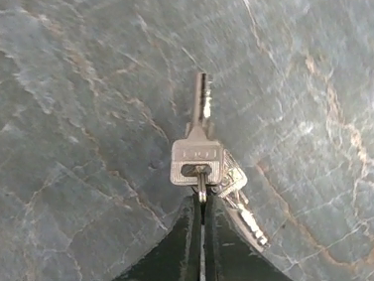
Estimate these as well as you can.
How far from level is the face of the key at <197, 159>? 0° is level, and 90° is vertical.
26 degrees
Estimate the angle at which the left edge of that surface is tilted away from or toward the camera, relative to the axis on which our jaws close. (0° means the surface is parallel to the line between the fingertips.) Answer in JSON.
{"direction": "away", "degrees": 16}
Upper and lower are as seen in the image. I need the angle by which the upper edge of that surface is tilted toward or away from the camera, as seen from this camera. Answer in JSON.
{"direction": "away", "degrees": 8}
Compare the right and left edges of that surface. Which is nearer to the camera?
the right edge
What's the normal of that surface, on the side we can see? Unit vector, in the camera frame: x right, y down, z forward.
[-0.33, -0.17, -0.93]
